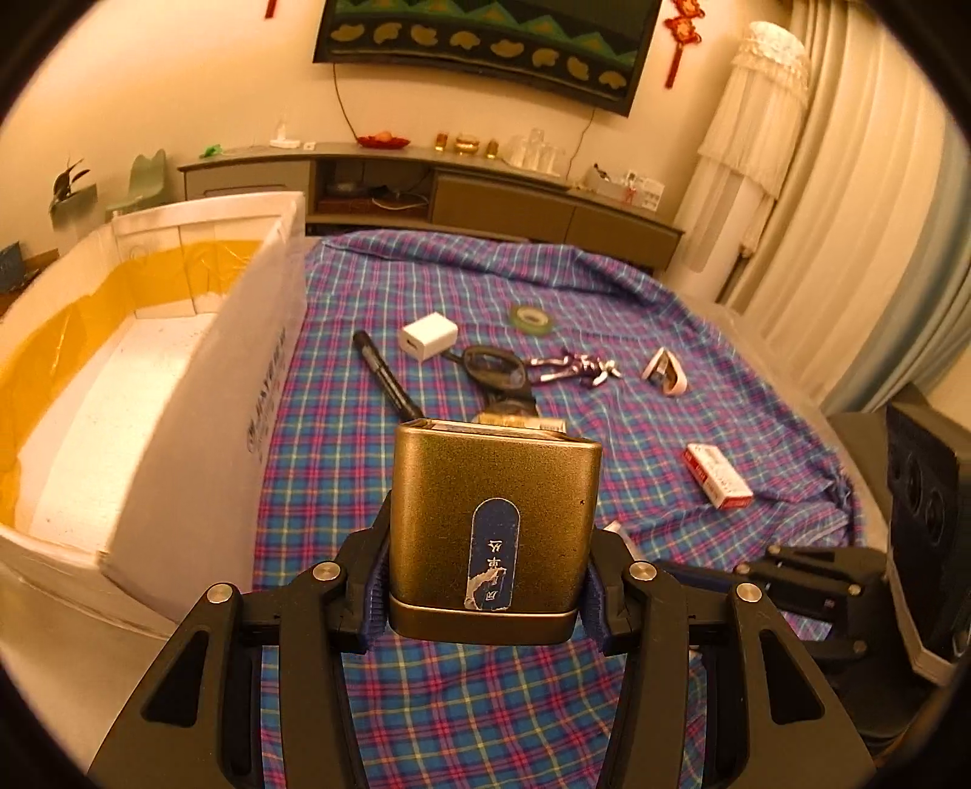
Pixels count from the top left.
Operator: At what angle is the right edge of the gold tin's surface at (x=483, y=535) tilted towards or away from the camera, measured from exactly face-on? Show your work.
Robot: Normal (right, down, forward): (0.02, -0.08, -1.00)
Result: 1° away from the camera
